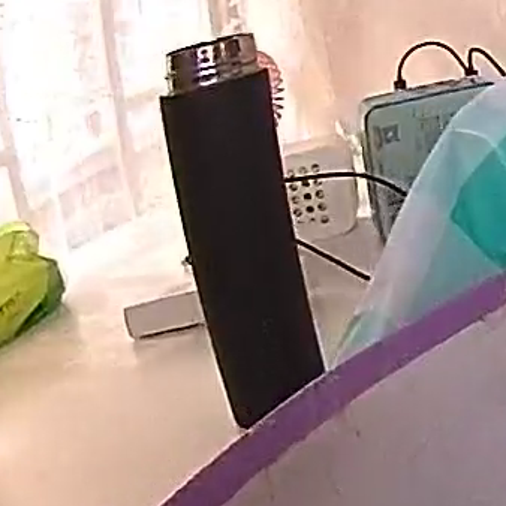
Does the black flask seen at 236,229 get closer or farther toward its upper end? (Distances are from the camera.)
Closer
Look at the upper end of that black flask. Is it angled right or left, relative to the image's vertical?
Left
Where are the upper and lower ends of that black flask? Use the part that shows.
208,40 and 281,415
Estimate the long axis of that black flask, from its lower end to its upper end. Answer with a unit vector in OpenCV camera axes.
(-0.23, -0.93, -0.27)
